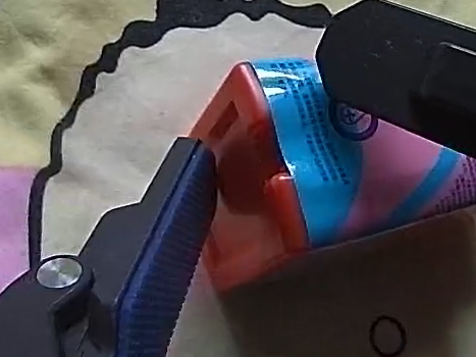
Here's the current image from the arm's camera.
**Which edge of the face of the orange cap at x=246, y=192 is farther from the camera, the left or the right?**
left

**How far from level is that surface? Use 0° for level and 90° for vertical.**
80°

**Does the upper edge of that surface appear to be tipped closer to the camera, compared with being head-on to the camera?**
yes

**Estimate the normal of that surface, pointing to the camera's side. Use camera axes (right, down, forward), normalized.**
[-0.87, 0.17, -0.47]

